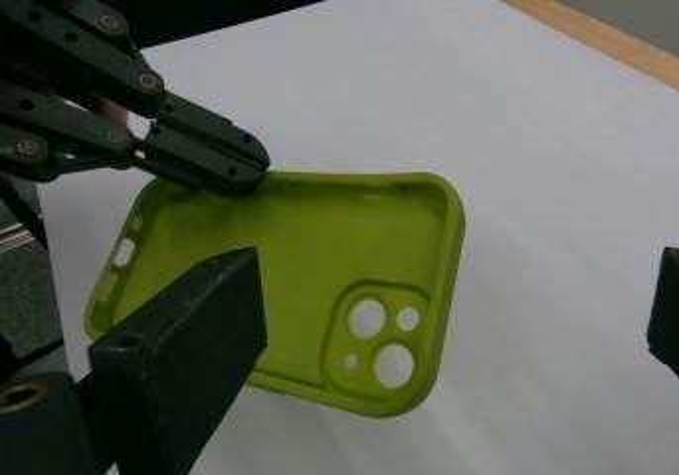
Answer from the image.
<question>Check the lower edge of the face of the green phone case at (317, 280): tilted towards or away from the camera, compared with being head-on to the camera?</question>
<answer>towards</answer>
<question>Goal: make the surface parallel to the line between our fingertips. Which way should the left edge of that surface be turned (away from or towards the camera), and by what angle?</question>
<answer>turn it 21° towards the camera</answer>
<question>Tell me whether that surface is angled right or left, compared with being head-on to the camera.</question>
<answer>left</answer>
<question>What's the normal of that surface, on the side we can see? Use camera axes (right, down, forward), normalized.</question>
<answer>x=-0.50, y=-0.34, z=-0.80</answer>
